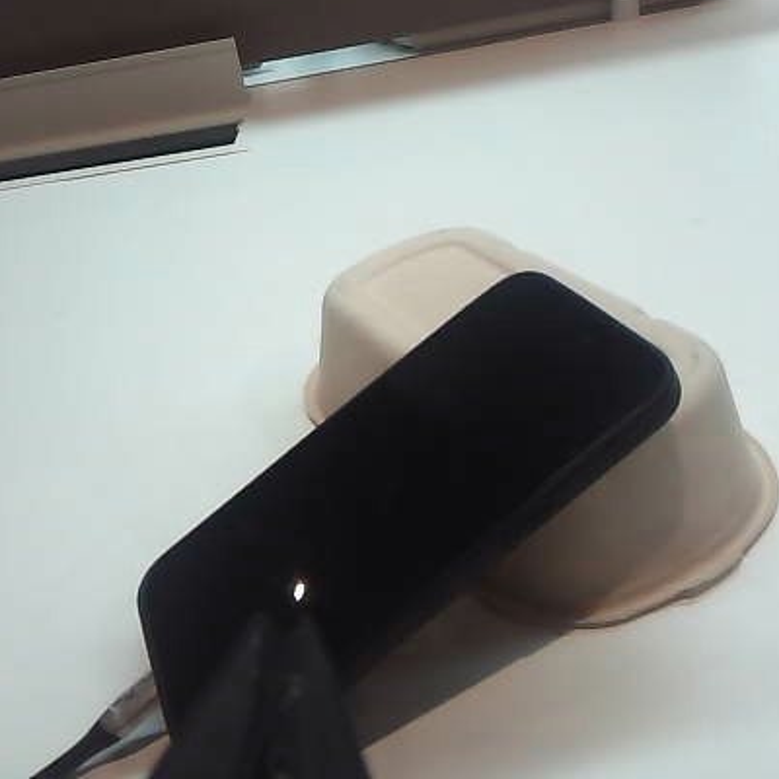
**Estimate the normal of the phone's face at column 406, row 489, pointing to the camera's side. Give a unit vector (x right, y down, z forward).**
[-0.42, -0.58, -0.70]

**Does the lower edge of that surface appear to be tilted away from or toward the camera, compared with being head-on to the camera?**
toward

